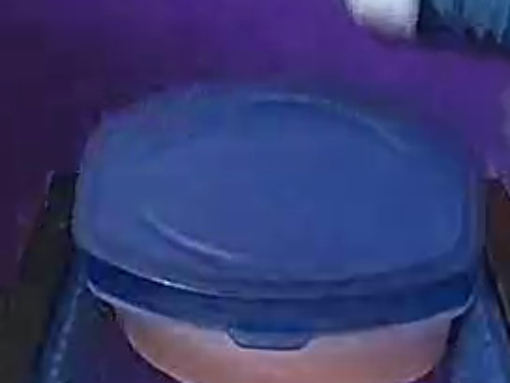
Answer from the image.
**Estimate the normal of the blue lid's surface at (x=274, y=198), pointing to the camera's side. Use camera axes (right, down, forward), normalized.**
x=-0.02, y=-0.57, z=-0.82

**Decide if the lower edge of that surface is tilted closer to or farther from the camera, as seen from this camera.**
closer

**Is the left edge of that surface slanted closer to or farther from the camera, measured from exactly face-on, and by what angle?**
0°

